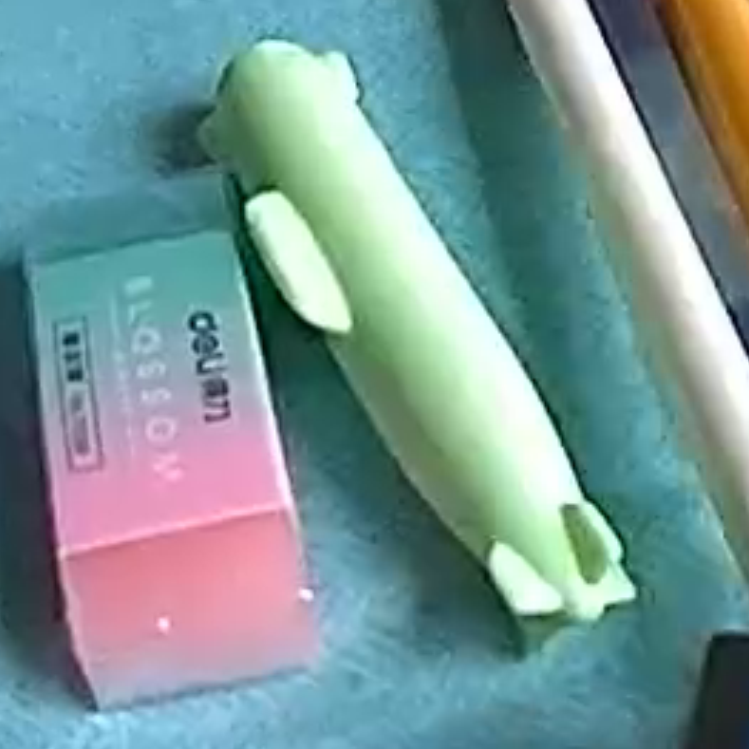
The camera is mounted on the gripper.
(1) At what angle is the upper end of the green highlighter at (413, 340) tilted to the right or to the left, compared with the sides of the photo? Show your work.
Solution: Ends: upper (238, 53); lower (598, 621)
Result: Left by 32 degrees
